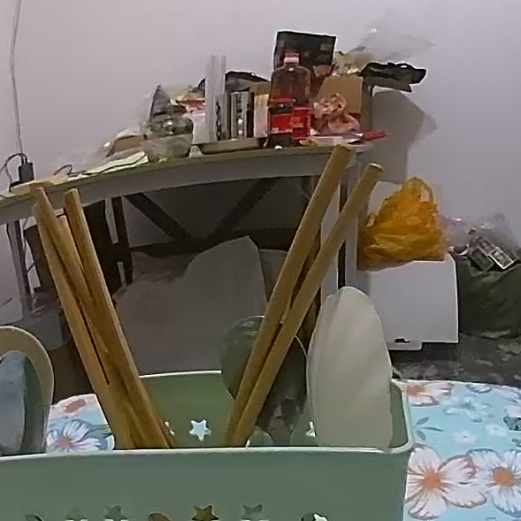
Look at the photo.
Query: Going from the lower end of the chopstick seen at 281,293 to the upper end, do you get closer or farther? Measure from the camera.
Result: closer
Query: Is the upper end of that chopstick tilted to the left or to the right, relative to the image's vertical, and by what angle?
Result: to the right by 22°
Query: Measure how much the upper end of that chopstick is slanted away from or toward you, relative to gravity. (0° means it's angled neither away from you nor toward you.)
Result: away from me by 1°
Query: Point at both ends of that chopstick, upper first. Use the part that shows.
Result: 346,146 and 228,446
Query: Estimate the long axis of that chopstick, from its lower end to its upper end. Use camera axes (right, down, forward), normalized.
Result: (0.32, -0.92, -0.21)
